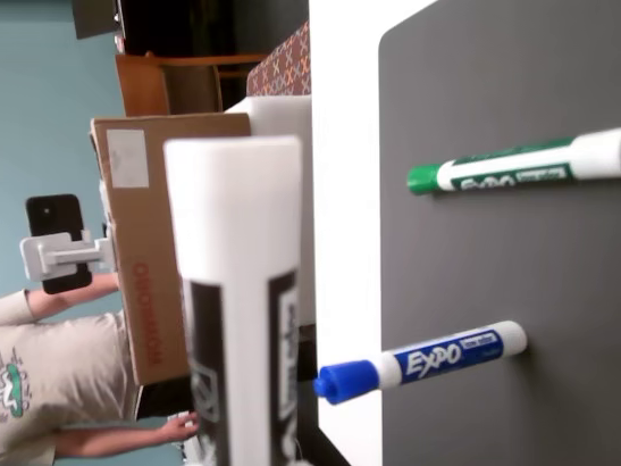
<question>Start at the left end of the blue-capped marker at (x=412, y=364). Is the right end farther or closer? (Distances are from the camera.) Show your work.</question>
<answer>Ends: right (x=525, y=333); left (x=315, y=391)
Axis, left to right (right, down, forward): x=0.88, y=-0.11, z=0.45
Result: Farther.</answer>
